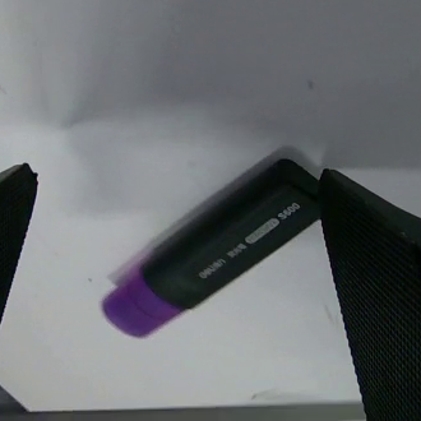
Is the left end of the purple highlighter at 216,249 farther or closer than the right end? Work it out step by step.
Ends: left 113,327; right 313,175
Axis, right to left (right, down, forward): [-0.63, 0.51, 0.58]
Result: Farther
